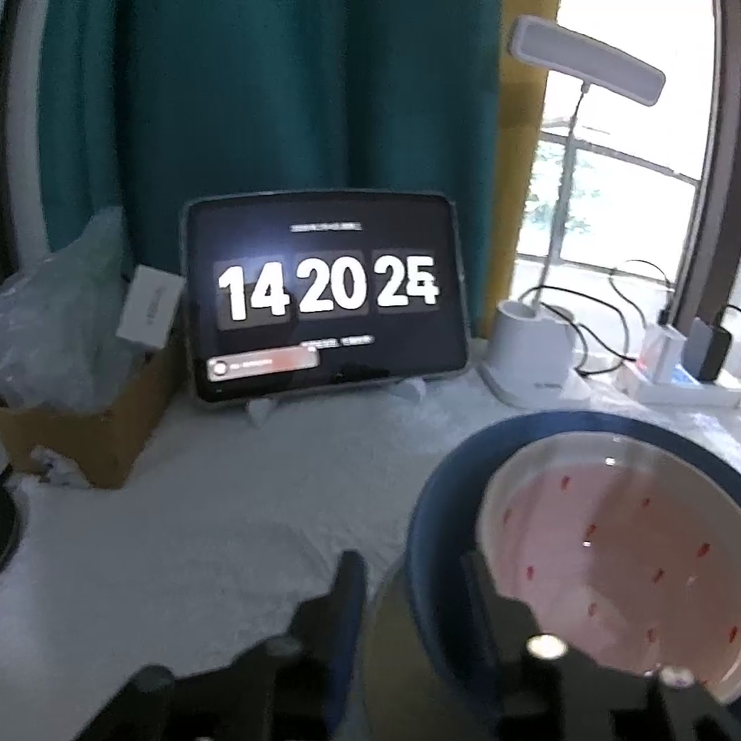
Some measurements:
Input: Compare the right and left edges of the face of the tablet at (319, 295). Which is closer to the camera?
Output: Left.
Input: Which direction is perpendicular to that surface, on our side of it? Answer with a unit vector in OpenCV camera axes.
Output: [0.28, -0.03, -0.96]
